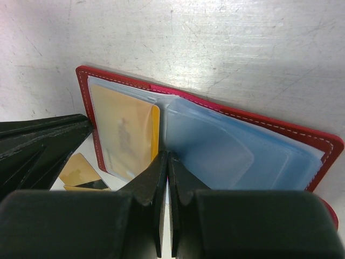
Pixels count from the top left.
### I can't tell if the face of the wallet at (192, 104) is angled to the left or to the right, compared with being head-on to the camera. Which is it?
left

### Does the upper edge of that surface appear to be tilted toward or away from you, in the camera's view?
toward

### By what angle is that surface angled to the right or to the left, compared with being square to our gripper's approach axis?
25 degrees left

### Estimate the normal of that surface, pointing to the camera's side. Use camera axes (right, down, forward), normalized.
x=-0.40, y=0.54, z=-0.74

